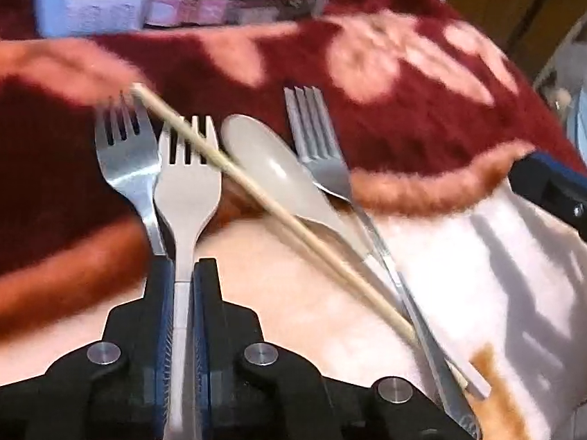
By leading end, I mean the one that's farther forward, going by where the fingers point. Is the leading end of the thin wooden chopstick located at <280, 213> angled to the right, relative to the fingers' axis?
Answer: No.
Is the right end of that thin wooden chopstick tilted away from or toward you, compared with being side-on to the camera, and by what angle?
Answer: 4 deg away from me.
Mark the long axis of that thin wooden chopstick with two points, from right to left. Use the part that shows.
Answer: <424, 343> and <132, 84>
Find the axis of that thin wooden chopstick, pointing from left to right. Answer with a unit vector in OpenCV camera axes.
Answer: (0.75, 0.66, 0.09)
